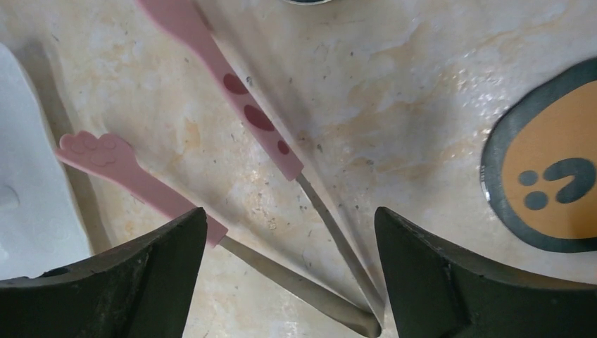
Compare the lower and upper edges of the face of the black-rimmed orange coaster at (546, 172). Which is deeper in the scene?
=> The lower edge
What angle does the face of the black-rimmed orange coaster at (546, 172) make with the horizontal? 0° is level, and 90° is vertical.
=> 2°
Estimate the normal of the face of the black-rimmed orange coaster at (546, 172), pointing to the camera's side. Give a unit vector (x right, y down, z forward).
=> x=-0.36, y=0.29, z=-0.89
